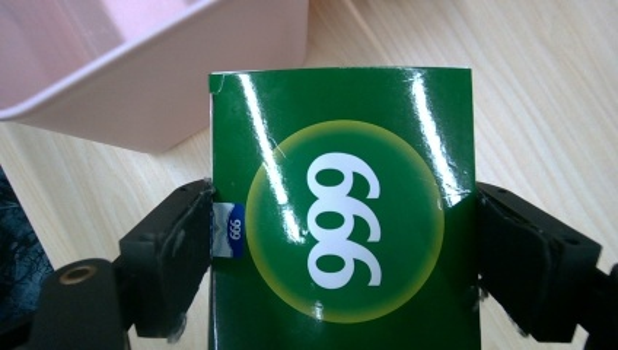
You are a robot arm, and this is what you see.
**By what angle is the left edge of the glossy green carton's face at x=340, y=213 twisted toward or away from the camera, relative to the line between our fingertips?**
Away from the camera by 3 degrees.

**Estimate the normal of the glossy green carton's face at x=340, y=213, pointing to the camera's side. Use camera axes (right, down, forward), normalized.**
[-0.04, -0.03, -1.00]

